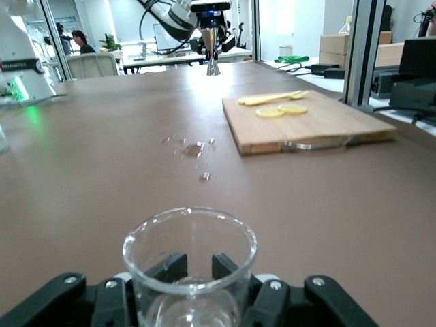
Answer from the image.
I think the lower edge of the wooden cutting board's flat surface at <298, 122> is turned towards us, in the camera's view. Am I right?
Yes
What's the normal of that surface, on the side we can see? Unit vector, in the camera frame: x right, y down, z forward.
[-0.08, -0.89, -0.44]
